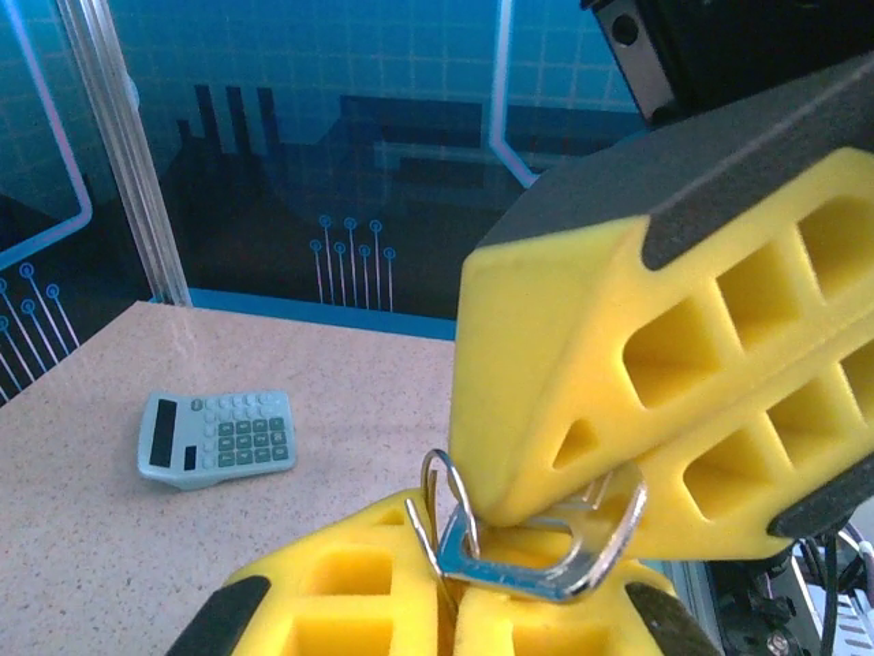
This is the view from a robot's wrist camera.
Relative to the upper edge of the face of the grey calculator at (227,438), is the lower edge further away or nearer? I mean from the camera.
Nearer

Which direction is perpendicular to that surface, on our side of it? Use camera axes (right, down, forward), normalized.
[0.15, -0.83, -0.54]

